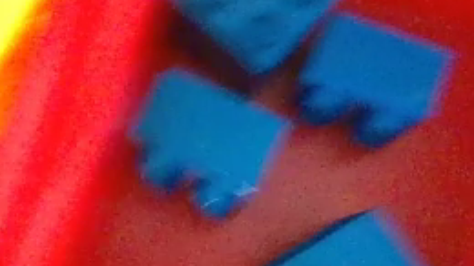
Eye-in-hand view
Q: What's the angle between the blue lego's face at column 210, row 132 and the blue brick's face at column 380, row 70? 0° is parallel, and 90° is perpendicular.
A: 3°
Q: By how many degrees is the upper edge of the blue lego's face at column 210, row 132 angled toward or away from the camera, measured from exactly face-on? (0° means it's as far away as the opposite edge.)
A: 7° away
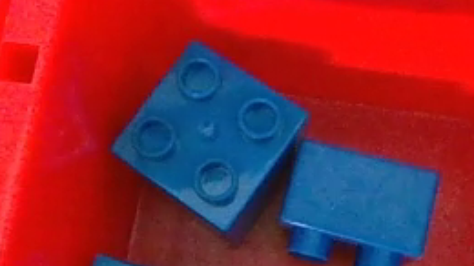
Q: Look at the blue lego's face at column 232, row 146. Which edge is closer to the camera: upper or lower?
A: lower
